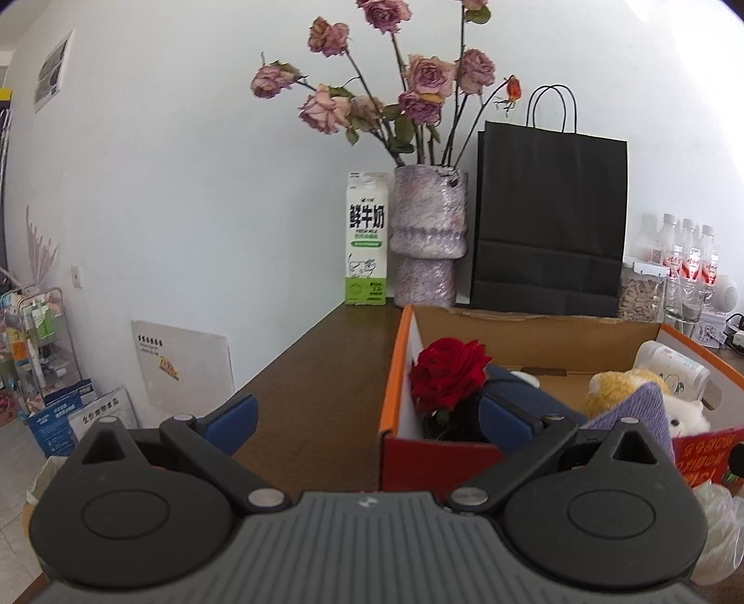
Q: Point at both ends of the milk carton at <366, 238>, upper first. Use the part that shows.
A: <364, 172> and <367, 305>
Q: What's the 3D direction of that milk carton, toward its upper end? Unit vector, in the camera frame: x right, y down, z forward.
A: x=-0.02, y=-0.97, z=-0.24
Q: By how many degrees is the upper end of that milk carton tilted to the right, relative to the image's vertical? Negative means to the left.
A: -1
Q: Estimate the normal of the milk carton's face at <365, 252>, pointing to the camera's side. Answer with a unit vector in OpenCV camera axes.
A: x=0.00, y=0.25, z=-0.97
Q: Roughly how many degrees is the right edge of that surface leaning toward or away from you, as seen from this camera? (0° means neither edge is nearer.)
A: Toward by 1°.
